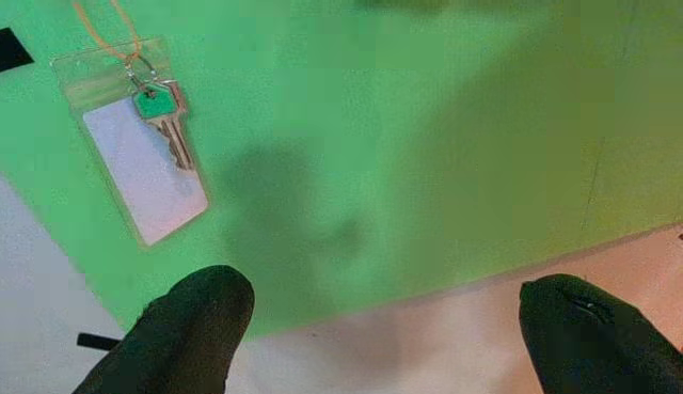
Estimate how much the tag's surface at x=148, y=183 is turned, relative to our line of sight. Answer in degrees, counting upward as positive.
-10
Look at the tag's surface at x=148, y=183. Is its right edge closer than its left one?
No.
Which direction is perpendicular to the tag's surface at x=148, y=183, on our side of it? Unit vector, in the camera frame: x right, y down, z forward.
(0.75, 0.20, -0.64)
